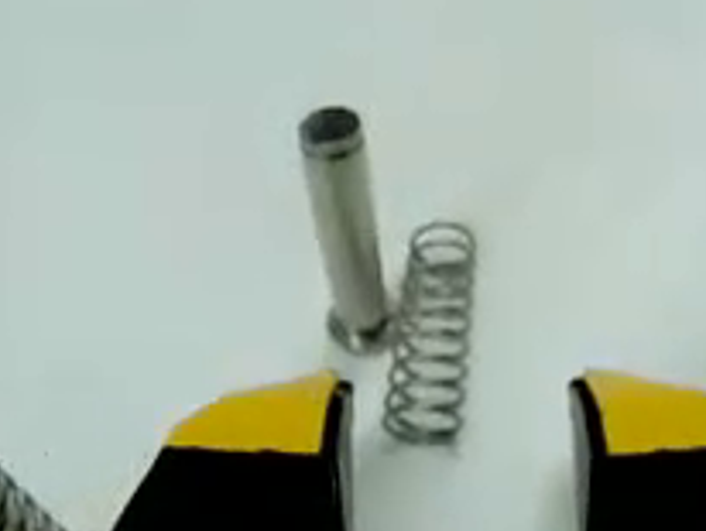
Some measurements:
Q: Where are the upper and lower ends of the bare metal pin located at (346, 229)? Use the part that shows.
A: (326, 107) and (368, 350)
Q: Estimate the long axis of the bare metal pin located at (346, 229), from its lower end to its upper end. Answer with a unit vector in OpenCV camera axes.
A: x=-0.11, y=-0.65, z=-0.76
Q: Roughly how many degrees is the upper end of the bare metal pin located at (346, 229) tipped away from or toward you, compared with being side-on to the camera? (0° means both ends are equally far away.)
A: 48° toward me
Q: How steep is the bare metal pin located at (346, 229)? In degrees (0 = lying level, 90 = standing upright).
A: 89°
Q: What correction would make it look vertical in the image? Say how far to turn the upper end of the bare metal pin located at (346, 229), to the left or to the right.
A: turn it 10° to the right
